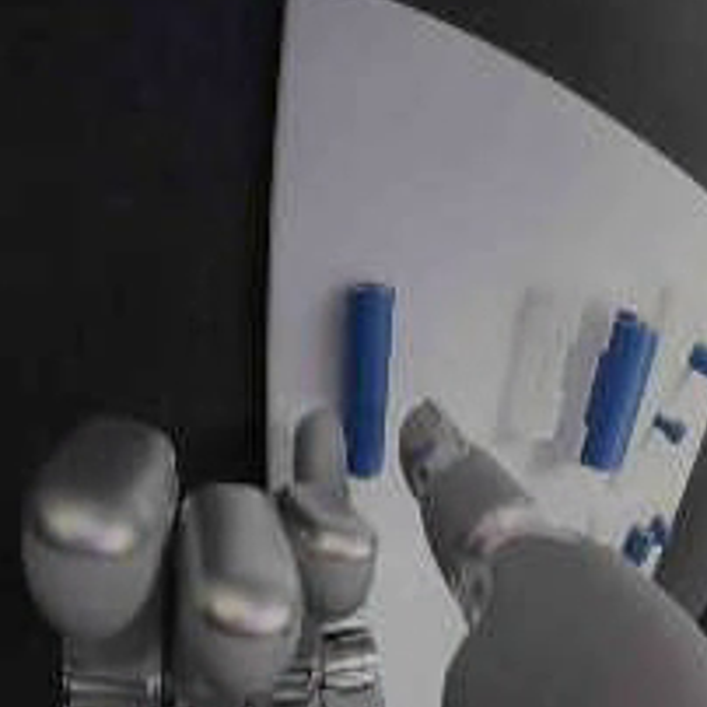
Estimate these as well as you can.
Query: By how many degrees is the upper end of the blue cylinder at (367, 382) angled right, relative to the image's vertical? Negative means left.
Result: 2
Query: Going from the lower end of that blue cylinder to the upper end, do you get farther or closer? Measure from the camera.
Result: closer
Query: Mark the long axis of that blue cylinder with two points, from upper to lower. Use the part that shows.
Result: (370, 284) and (365, 477)
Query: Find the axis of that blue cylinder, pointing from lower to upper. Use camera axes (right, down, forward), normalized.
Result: (0.02, -0.98, -0.21)
